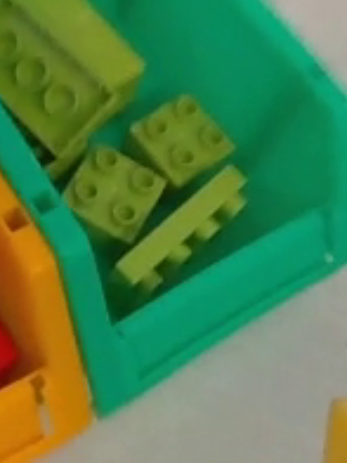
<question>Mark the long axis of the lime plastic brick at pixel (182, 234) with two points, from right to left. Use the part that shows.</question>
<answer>(246, 178) and (119, 290)</answer>
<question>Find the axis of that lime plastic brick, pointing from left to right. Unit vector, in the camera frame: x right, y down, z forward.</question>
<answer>x=0.66, y=-0.57, z=0.50</answer>
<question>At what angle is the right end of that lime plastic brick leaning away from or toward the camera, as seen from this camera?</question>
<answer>31 deg away</answer>
